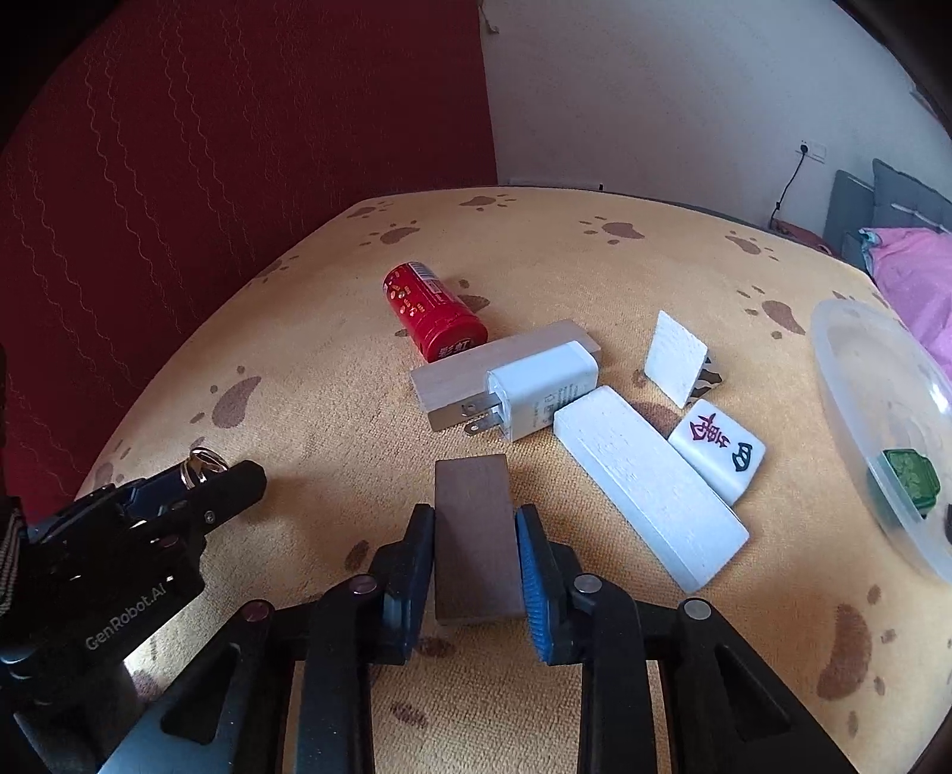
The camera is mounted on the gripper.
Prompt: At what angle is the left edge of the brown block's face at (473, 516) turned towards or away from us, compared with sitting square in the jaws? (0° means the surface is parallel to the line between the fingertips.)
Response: away from us by 3 degrees

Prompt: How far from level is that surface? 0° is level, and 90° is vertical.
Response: 8 degrees

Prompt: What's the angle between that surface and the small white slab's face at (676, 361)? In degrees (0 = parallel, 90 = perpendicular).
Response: 81 degrees

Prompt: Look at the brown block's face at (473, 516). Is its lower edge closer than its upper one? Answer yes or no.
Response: yes

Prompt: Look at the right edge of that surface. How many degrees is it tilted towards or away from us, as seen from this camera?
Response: towards us by 4 degrees

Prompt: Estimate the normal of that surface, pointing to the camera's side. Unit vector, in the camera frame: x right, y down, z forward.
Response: x=-0.05, y=-0.78, z=-0.63

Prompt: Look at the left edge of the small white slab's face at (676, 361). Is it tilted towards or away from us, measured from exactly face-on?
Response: away from us

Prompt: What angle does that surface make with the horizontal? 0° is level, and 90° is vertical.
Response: 88 degrees

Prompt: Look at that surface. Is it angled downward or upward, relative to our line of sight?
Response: downward

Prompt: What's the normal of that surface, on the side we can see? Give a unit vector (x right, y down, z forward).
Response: x=-0.88, y=0.42, z=-0.21

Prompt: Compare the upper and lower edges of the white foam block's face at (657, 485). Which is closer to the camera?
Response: the lower edge

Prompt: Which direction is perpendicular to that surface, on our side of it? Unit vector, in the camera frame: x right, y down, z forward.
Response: x=-0.12, y=-0.69, z=-0.72

